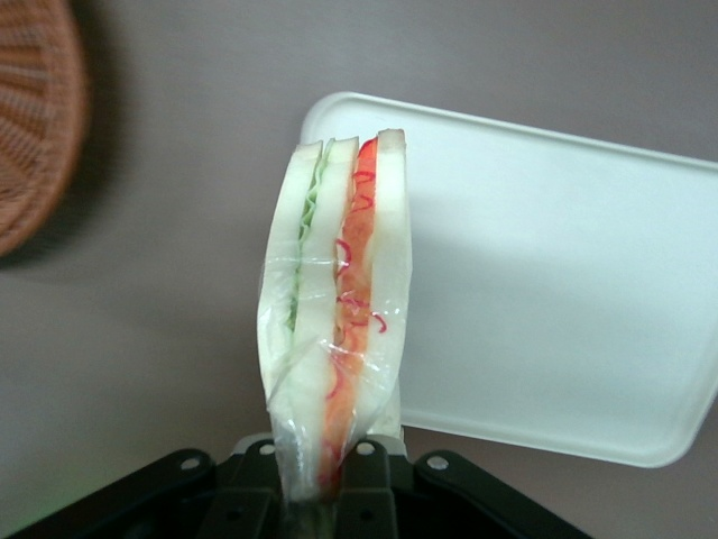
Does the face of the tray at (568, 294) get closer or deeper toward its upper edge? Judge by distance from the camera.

Closer.

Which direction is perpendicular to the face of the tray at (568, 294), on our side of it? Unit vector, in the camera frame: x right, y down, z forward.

[-0.05, 0.29, -0.96]

